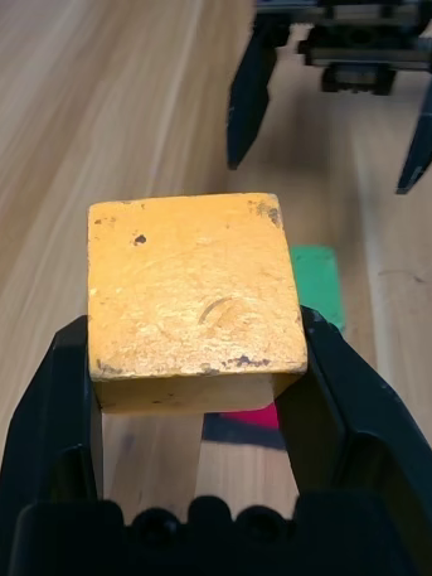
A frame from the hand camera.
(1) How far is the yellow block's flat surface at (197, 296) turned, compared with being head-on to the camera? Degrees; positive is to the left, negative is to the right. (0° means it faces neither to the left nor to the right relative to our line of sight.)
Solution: -4
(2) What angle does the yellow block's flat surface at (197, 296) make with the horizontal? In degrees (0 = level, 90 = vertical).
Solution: 17 degrees
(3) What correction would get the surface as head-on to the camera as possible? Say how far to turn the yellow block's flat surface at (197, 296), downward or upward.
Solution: Turn it 22 degrees down
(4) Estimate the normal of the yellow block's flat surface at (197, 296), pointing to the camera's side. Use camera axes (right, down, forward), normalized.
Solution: [0.10, -0.40, -0.91]
